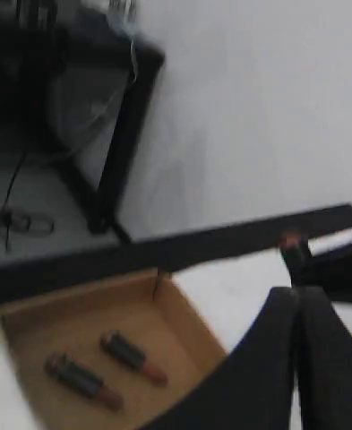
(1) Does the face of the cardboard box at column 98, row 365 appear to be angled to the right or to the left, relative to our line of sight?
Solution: to the right
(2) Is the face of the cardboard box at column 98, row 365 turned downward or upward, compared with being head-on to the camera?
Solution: upward
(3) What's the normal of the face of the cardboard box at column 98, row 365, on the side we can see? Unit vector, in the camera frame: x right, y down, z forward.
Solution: [0.27, -0.79, -0.55]
